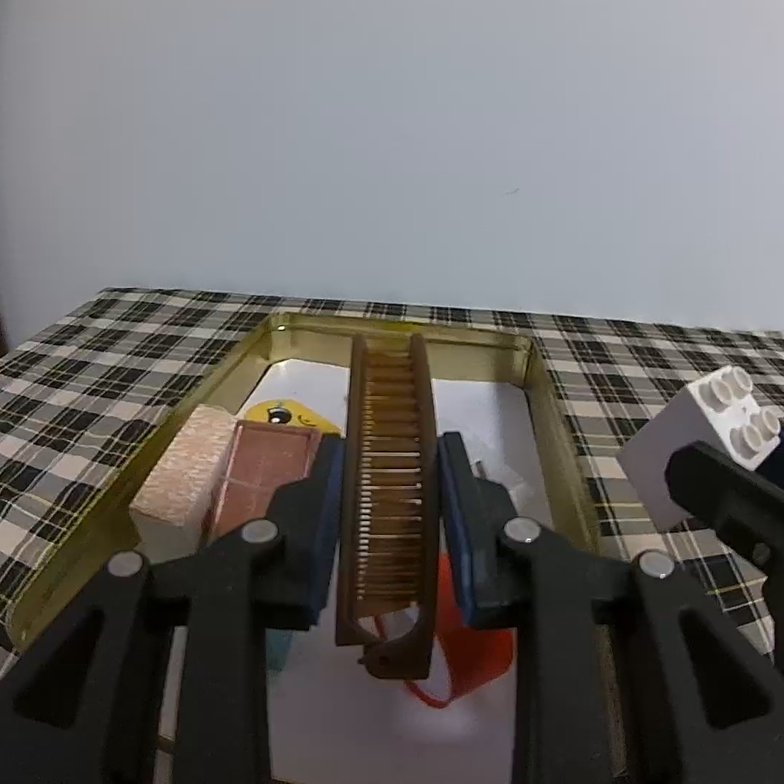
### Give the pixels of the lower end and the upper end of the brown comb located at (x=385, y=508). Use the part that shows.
(x=379, y=678) and (x=391, y=334)

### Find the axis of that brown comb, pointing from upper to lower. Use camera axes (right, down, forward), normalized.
[-0.03, 0.86, -0.51]

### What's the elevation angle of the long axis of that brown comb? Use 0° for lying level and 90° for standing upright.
27 deg

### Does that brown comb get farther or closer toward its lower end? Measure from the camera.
closer

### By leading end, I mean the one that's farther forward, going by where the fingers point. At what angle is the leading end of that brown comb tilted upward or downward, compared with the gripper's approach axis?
36 deg up

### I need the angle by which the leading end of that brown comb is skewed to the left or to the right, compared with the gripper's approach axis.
2 deg right

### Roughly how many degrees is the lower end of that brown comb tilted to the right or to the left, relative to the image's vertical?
2 deg left

